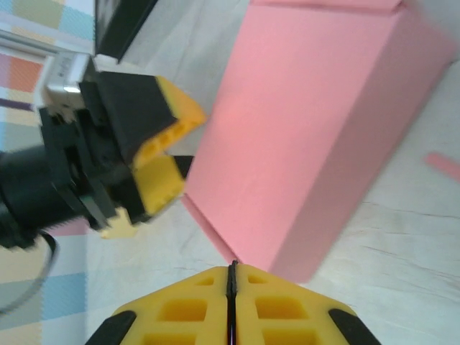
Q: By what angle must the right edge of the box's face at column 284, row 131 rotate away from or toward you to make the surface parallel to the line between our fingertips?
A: Turn it away from me by 50°
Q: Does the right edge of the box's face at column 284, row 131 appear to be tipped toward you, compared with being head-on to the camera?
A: Yep
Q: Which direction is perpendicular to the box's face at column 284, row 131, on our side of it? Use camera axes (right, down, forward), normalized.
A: x=-0.77, y=-0.06, z=-0.64
